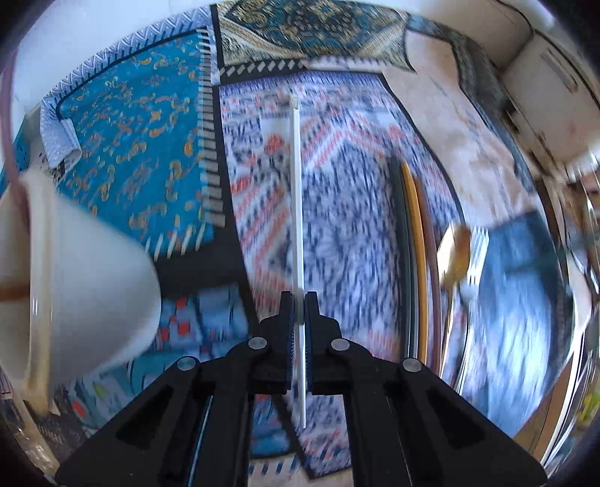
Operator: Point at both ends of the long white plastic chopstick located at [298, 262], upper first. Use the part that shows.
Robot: [295, 94] and [302, 428]
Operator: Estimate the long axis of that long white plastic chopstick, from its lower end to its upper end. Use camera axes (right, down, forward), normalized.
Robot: x=-0.02, y=-0.98, z=0.19
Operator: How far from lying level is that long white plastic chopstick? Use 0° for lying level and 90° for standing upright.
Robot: 3 degrees
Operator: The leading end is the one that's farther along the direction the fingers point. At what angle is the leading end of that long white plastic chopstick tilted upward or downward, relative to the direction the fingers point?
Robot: Upward by 63 degrees
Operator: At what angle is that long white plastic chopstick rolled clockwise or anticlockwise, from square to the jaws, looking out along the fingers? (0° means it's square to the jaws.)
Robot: Anticlockwise by 2 degrees
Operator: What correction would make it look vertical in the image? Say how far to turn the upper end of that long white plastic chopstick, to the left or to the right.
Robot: Turn it to the right by 1 degree
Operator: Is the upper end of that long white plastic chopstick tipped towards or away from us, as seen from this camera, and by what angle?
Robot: Away from us by 11 degrees
